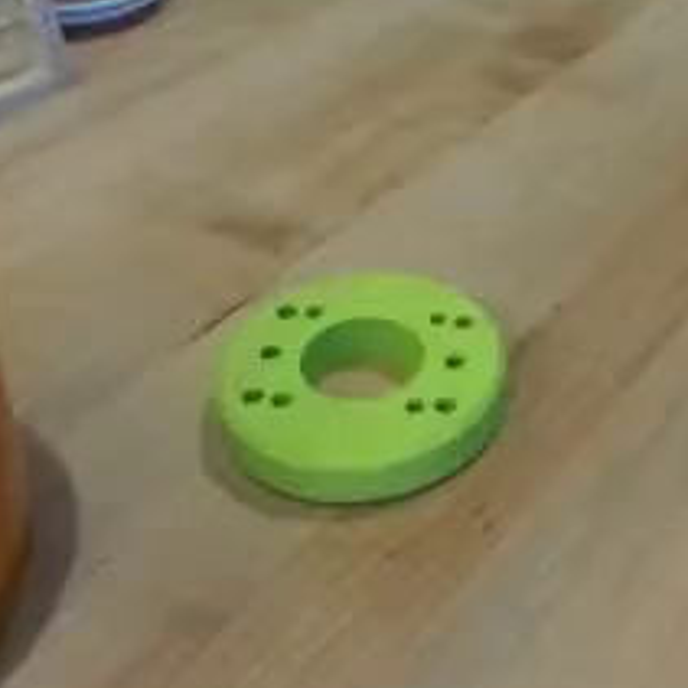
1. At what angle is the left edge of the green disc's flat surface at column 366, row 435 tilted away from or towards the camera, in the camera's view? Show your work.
Normal (right, down, forward): x=-0.11, y=-0.72, z=-0.69
Result: 8° away
